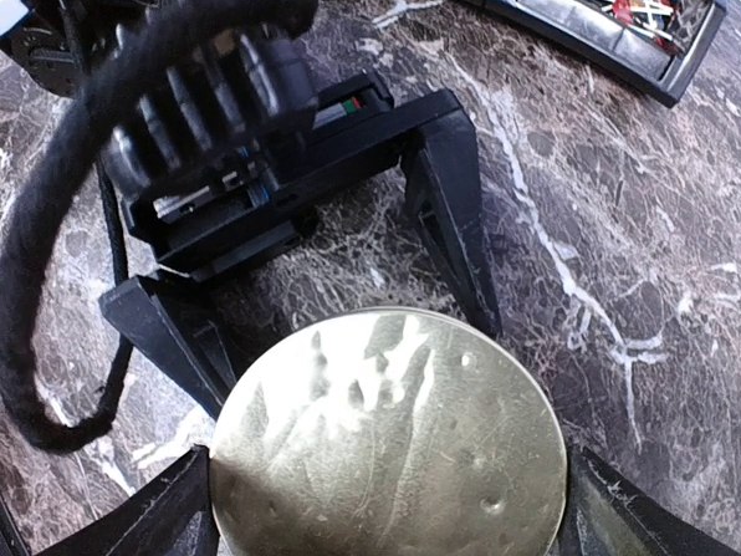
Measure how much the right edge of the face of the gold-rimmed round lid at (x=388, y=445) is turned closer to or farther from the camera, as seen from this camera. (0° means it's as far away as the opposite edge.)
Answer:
Closer by 2 deg
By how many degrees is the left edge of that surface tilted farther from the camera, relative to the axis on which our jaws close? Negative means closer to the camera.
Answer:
2
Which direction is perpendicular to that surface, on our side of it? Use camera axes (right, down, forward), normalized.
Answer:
[-0.08, -0.20, -0.98]
